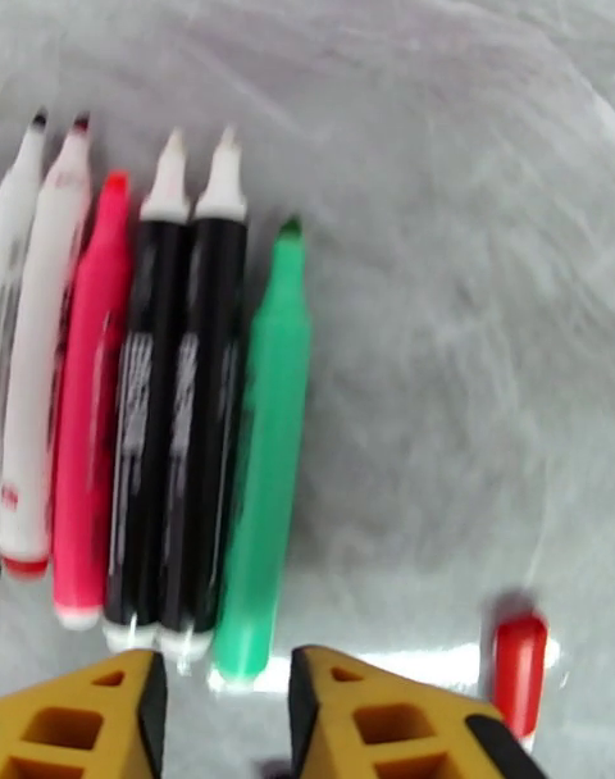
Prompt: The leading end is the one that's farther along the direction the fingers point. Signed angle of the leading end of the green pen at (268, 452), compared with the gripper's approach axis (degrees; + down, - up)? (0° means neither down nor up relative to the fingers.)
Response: -64

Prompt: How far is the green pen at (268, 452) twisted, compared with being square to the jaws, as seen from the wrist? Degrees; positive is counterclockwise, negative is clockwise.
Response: -7

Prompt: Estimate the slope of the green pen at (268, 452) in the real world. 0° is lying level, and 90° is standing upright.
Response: 1 degree

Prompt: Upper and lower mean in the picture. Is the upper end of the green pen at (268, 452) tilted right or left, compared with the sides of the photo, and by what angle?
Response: 7 degrees right

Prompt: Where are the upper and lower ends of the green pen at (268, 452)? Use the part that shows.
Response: (292, 218) and (238, 683)

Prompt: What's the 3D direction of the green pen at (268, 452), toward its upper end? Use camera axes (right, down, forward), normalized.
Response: (0.11, -0.99, 0.01)

